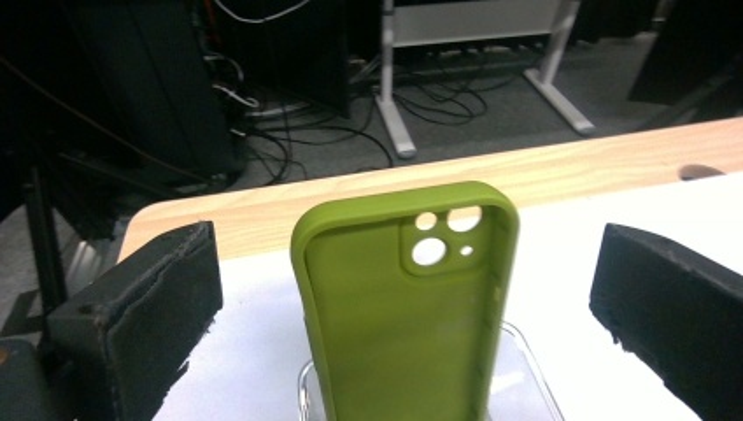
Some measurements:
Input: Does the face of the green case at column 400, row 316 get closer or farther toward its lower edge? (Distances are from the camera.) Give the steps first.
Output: Normal (right, down, forward): x=0.16, y=0.47, z=-0.87
Result: farther
